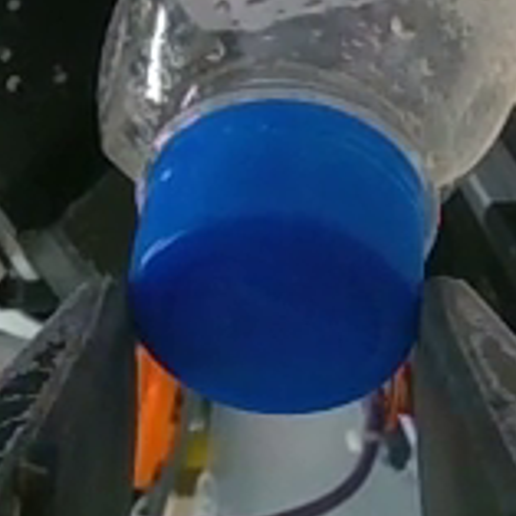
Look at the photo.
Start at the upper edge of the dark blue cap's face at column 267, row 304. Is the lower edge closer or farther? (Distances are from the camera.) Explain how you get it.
Normal (right, down, forward): x=-0.12, y=0.51, z=-0.85
Result: farther
